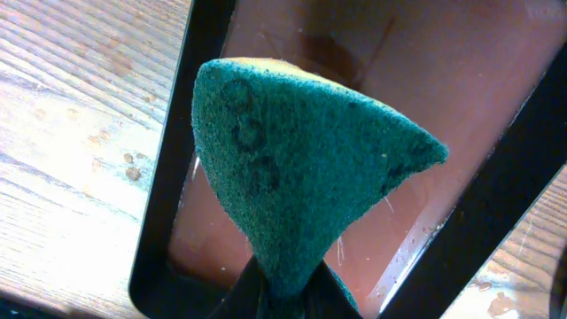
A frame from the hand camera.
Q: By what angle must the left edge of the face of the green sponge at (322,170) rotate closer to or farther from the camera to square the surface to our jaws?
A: turn it 5 degrees farther from the camera
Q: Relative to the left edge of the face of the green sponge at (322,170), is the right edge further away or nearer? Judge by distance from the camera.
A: further away
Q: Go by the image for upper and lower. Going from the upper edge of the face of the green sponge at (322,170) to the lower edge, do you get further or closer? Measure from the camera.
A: further
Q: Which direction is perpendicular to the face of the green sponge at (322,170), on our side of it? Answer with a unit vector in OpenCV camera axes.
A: x=0.08, y=0.24, z=-0.97
